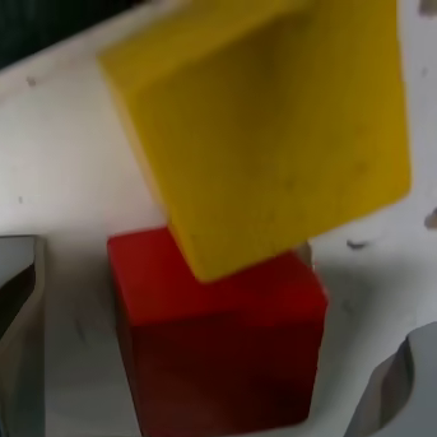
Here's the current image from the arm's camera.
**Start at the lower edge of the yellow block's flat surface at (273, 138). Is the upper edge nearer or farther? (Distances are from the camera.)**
nearer

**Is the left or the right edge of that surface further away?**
right

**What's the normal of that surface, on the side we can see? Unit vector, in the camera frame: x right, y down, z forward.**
x=0.32, y=0.39, z=-0.86

